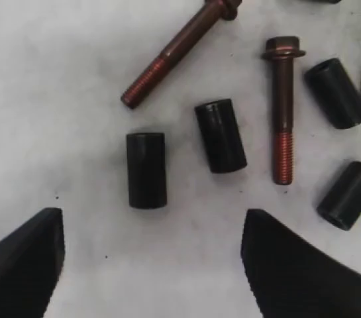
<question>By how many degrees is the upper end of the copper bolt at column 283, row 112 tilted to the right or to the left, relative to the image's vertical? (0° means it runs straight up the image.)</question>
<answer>Left by 1°</answer>
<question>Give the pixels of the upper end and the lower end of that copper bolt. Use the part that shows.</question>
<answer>column 282, row 36 and column 284, row 184</answer>
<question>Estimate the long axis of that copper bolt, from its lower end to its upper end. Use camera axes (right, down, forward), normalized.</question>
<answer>[-0.05, -0.98, -0.18]</answer>
